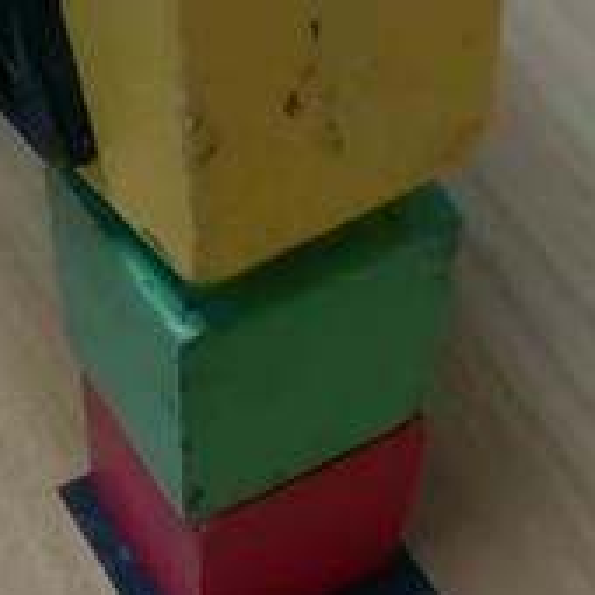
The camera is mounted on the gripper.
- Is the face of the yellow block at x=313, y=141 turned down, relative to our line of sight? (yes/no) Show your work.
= Normal (right, down, forward): [0.58, 0.45, -0.68]
Result: yes
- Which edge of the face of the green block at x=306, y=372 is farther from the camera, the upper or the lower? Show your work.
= Normal (right, down, forward): [0.51, 0.62, -0.61]
Result: lower
